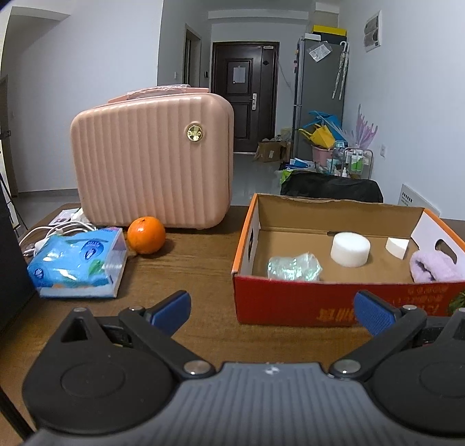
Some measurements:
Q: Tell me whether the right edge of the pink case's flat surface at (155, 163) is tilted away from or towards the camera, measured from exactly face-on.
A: towards the camera
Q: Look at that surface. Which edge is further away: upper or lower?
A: the lower edge
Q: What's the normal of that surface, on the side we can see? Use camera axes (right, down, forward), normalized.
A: x=-0.09, y=0.45, z=-0.89
